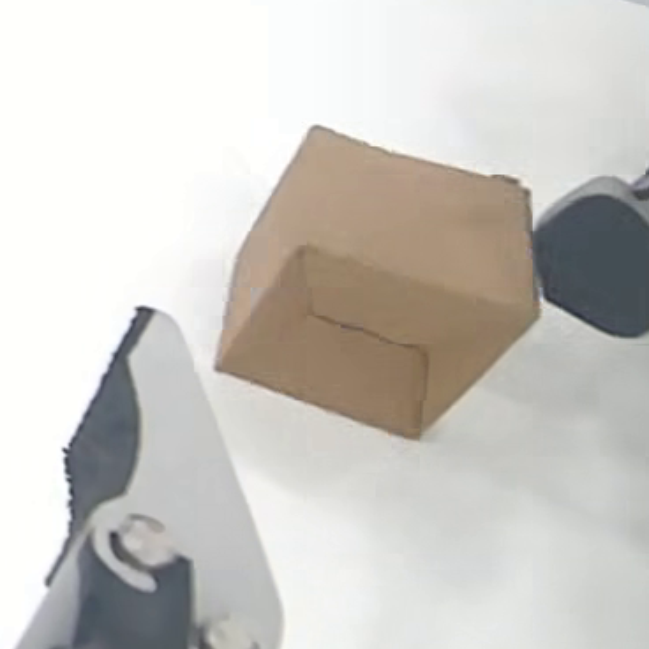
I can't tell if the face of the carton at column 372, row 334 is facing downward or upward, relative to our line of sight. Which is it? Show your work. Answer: Normal (right, down, forward): [-0.07, 0.68, -0.73]
Result: Downward
